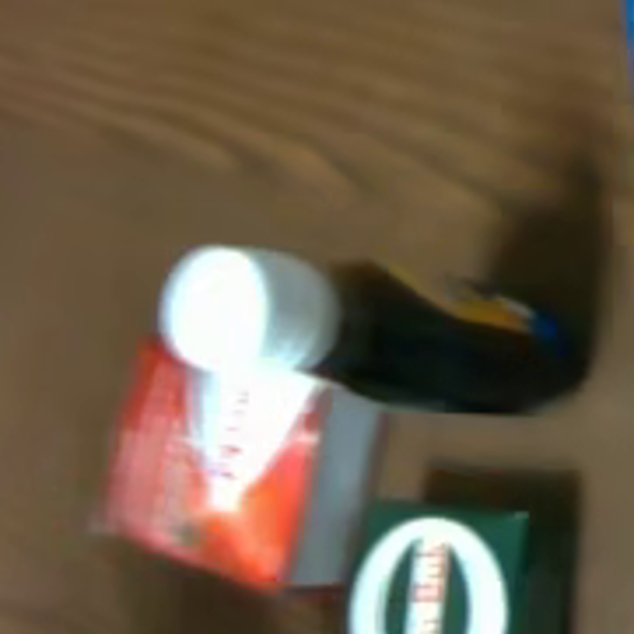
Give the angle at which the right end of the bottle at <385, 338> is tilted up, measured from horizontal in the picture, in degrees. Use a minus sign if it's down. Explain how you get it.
Ends: right <577, 382>; left <165, 287>
Result: -13
